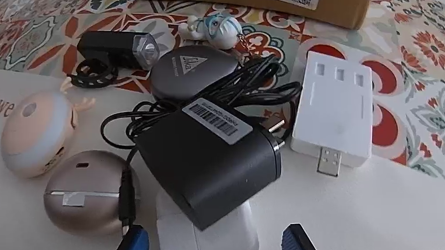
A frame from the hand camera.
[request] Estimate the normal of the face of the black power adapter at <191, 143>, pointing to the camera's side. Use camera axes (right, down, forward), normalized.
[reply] x=-0.22, y=-0.67, z=-0.71
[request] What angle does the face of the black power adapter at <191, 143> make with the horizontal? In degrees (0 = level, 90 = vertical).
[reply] 13°
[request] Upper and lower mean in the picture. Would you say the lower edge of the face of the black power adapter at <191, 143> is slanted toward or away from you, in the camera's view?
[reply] toward me
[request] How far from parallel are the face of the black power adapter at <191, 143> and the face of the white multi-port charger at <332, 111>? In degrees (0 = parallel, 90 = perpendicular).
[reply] 14°
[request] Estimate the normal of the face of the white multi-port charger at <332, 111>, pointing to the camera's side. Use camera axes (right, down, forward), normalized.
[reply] x=-0.08, y=-0.54, z=-0.84
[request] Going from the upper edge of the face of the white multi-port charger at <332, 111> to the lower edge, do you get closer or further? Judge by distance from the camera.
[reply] closer
